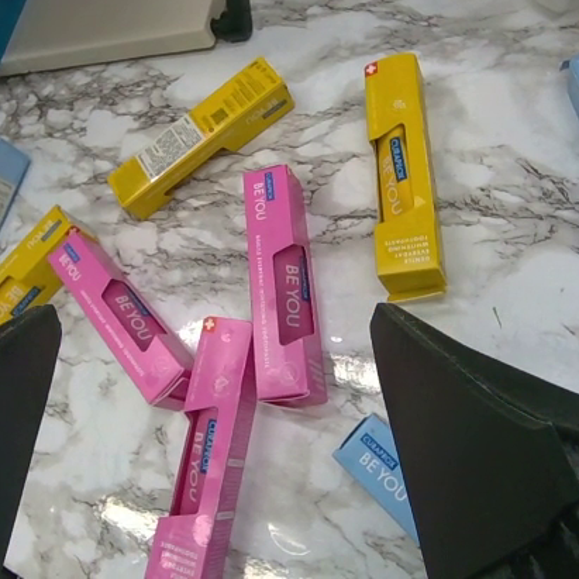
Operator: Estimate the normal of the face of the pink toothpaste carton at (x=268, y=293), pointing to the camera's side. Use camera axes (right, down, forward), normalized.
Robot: (-0.29, -0.32, -0.90)
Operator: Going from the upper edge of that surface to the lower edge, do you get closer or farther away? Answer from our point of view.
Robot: Closer.
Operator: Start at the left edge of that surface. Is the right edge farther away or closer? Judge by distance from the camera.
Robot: Closer.
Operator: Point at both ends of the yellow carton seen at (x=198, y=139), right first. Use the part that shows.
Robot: (x=279, y=76) and (x=119, y=200)
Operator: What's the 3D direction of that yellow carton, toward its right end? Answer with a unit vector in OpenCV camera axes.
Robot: (0.81, -0.59, -0.07)
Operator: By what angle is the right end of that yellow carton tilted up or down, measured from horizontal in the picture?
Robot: Up by 38°.
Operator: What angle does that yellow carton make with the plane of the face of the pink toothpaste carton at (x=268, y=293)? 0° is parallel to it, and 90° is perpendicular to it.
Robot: 1°.
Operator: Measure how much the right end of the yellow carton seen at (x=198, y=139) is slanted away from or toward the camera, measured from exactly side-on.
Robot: Toward by 2°.
